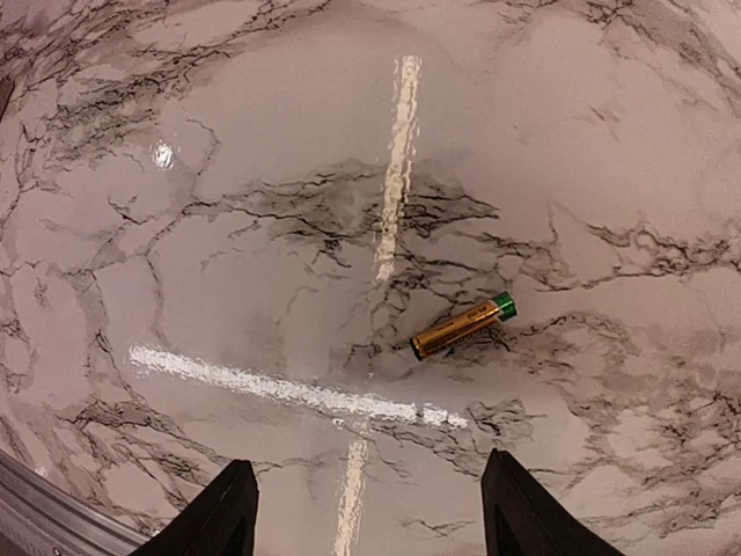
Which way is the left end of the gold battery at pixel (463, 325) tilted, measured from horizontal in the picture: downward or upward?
down
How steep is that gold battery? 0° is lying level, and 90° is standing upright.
1°
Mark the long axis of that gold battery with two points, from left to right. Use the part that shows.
(413, 349) and (513, 300)
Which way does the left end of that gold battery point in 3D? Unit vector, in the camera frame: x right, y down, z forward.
x=-0.89, y=0.43, z=0.13
